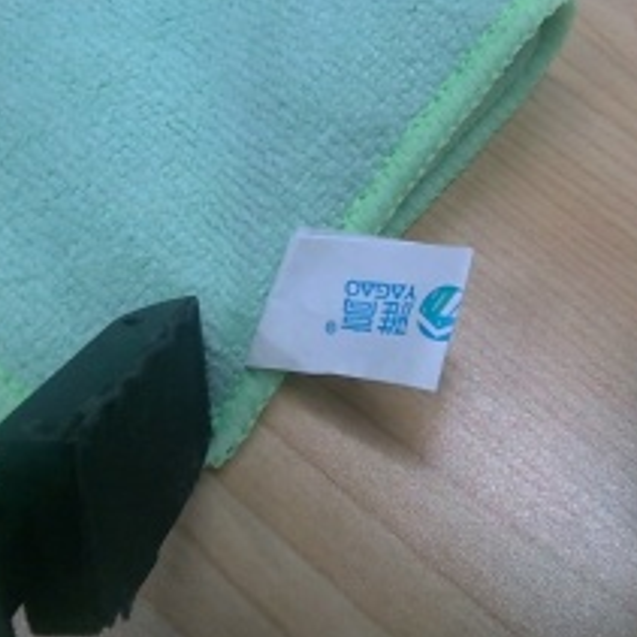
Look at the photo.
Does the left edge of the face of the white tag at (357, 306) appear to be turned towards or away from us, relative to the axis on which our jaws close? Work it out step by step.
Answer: Normal (right, down, forward): x=-0.38, y=-0.18, z=-0.91
Line between the fingertips: x=0.99, y=0.01, z=-0.12
Result: Away from us
